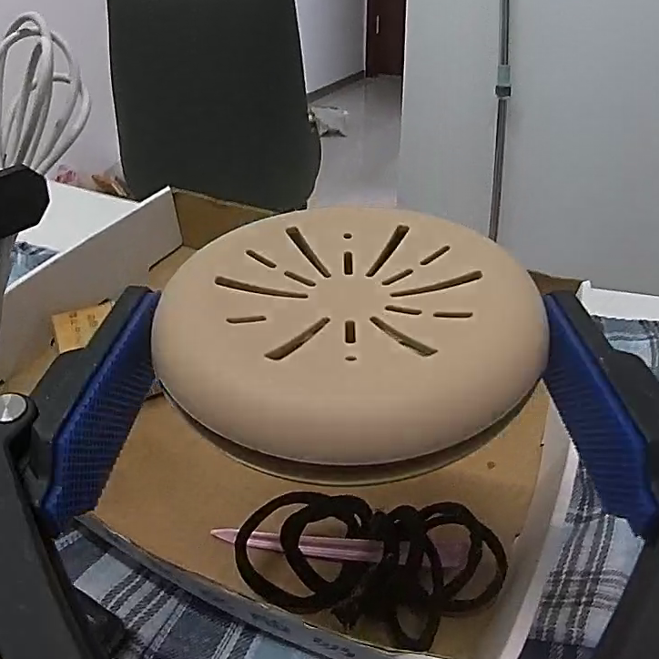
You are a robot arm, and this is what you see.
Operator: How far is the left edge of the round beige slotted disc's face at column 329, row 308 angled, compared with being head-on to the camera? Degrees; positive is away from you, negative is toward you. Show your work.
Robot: Normal (right, down, forward): x=-0.04, y=-0.78, z=-0.62
Result: 4
